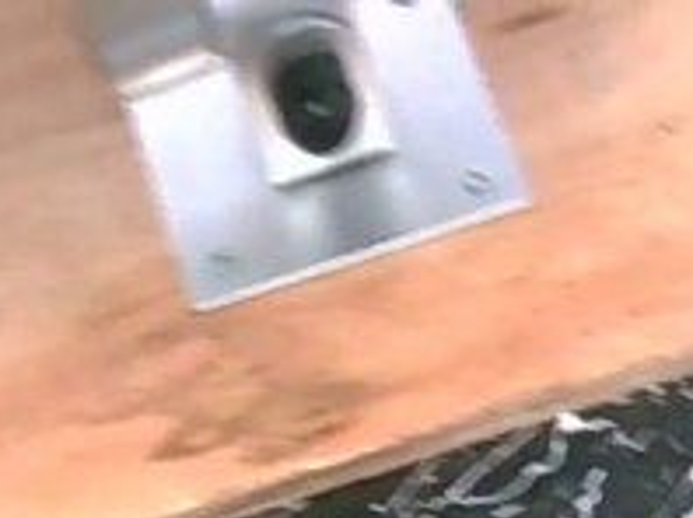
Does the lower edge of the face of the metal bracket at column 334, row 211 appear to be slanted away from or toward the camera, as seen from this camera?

Toward

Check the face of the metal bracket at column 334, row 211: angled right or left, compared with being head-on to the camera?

Left

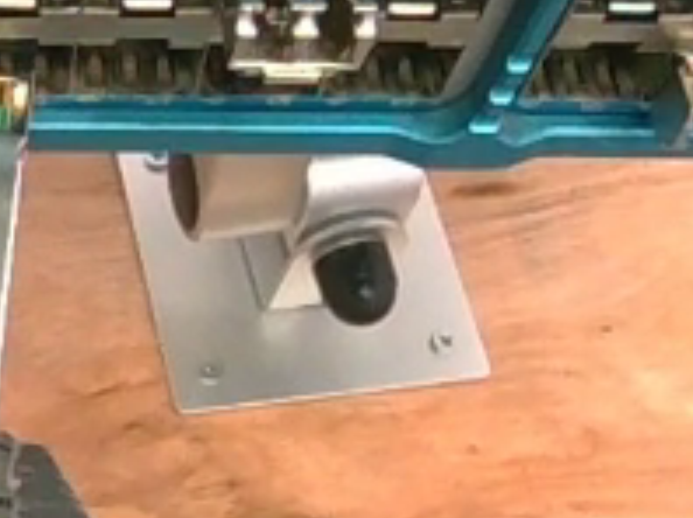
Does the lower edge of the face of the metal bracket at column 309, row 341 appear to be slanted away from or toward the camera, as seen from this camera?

Toward

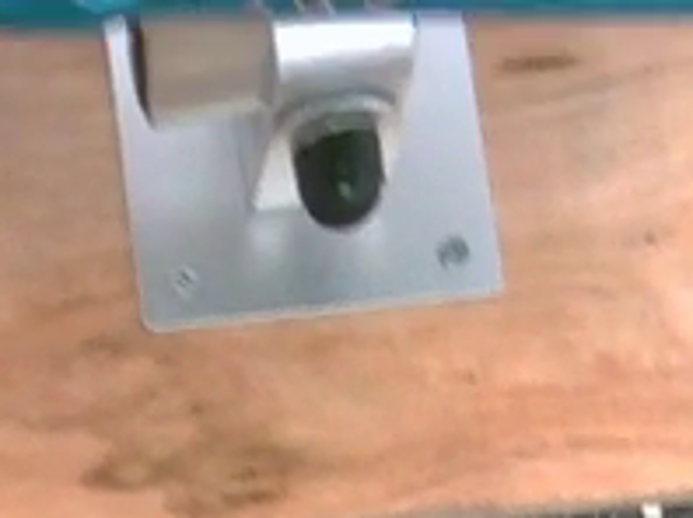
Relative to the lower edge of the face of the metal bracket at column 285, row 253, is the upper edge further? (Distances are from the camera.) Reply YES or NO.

YES

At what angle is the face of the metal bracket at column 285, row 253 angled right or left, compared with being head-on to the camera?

Right by 7°

